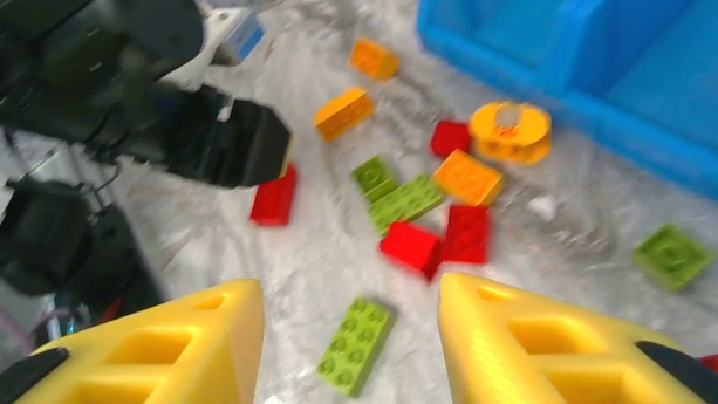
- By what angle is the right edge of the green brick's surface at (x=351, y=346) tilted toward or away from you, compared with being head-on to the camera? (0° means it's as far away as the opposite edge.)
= 19 degrees toward.
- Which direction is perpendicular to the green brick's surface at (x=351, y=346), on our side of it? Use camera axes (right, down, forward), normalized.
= x=-0.31, y=-0.43, z=-0.85
